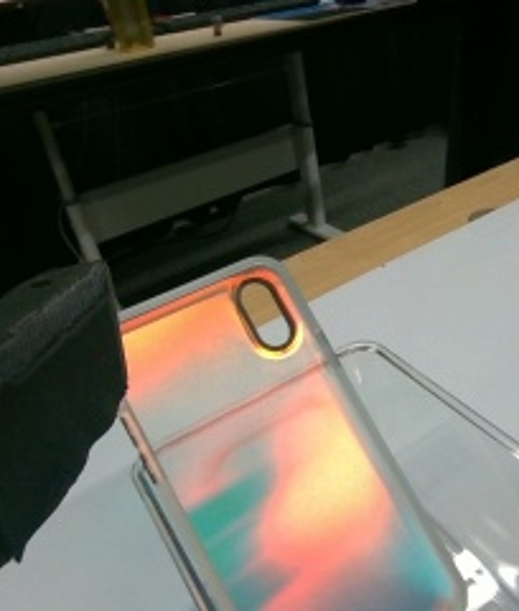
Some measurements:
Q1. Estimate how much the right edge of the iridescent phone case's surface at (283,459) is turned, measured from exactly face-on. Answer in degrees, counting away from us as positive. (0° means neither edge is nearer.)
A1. 12

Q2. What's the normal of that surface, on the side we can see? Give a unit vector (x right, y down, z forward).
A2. [0.17, -0.39, -0.91]

